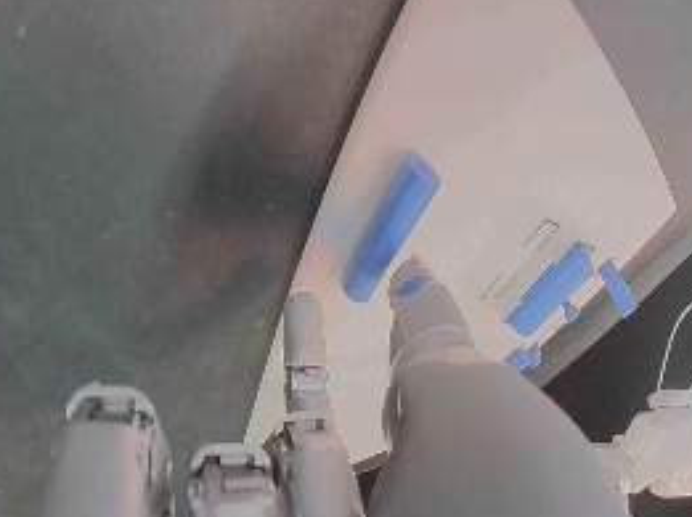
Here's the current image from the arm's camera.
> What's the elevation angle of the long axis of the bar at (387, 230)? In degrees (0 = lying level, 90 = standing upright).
1°
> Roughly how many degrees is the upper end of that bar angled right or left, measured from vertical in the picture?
30° right
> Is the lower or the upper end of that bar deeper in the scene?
Lower
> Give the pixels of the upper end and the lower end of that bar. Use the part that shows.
(427, 164) and (349, 297)
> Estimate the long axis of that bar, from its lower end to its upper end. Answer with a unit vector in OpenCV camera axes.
[0.44, -0.70, -0.56]
